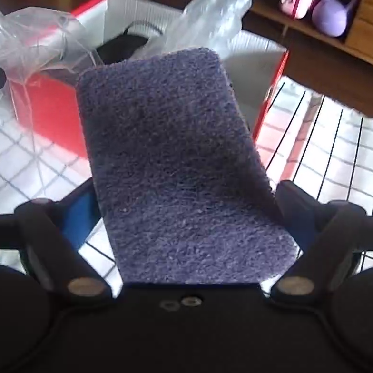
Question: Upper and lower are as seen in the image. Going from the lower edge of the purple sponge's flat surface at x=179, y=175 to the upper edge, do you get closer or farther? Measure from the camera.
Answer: Farther.

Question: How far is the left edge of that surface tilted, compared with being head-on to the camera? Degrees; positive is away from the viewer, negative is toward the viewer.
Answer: -2

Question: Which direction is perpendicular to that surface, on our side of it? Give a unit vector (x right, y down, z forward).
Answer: [0.05, -0.12, -0.99]

